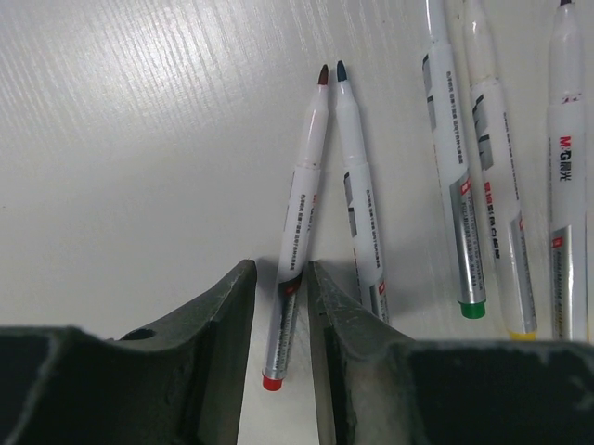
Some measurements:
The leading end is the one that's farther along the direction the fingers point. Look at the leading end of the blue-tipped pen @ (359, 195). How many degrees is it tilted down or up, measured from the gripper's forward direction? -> up by 52 deg
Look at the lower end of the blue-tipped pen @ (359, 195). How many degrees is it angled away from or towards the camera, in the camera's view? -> away by 9 deg
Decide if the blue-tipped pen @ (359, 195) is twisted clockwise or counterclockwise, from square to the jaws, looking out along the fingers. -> counterclockwise
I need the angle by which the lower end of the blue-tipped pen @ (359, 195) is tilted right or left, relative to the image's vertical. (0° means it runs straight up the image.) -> right by 8 deg
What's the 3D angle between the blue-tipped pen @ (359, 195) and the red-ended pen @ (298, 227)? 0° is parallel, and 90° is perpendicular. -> 19 deg
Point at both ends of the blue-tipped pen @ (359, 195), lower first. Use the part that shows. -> (377, 324) and (340, 61)
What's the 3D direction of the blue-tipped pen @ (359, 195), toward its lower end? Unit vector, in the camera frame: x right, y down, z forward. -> [0.17, 0.97, 0.19]
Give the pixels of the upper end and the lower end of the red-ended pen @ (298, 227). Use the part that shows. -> (325, 65) and (271, 391)
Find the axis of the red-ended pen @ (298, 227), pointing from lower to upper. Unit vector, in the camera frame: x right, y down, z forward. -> [0.15, -0.95, -0.26]
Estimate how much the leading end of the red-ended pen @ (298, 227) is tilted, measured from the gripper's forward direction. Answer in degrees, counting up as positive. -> 56
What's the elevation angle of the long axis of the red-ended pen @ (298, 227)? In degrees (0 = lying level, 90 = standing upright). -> 1 deg
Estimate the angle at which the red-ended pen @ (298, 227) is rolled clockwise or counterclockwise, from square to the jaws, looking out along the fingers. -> clockwise by 11 deg
